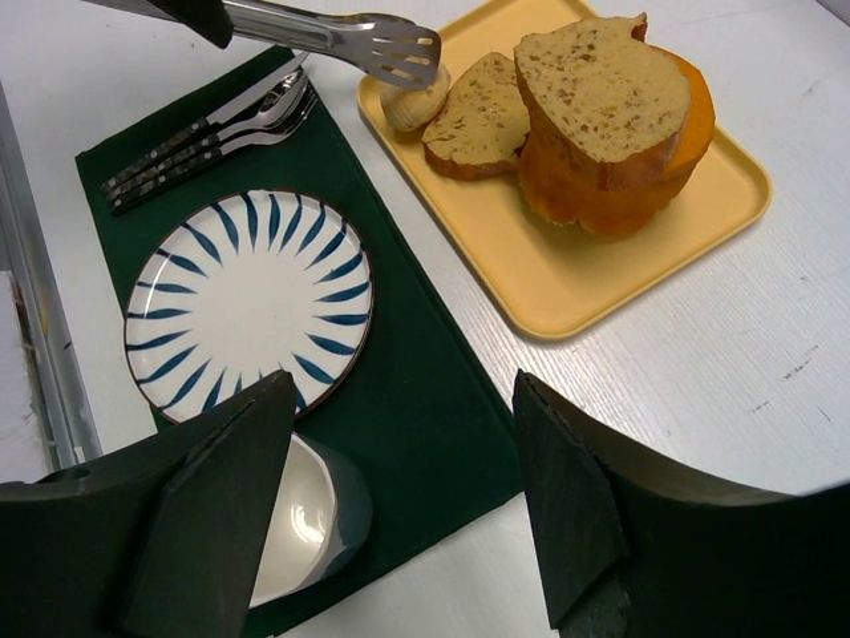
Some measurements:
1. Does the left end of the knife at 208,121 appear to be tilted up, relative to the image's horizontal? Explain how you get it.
Ends: left 101,189; right 309,57
Result: no
